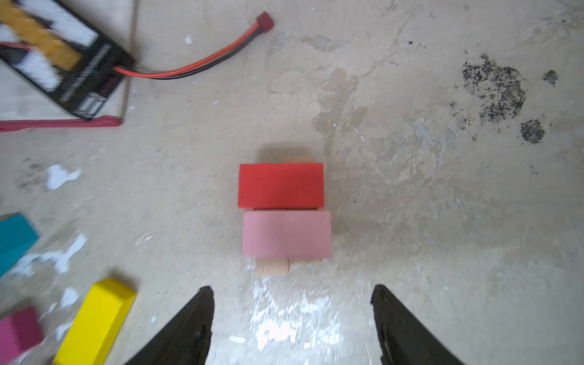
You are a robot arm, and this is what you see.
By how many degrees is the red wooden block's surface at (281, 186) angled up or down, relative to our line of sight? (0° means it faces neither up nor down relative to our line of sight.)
up by 7°

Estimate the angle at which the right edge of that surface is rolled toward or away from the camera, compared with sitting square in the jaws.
toward by 4°

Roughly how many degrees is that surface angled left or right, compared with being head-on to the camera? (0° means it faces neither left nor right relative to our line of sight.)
left by 6°

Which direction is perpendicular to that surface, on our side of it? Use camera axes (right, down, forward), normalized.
(-0.05, -0.14, -0.99)

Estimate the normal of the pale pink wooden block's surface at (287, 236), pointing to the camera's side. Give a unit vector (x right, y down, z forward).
(-0.05, -0.10, -0.99)

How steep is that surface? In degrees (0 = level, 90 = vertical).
2°

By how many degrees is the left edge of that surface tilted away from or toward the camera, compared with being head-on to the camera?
away by 4°

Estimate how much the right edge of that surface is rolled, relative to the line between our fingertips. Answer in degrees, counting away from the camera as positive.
-4

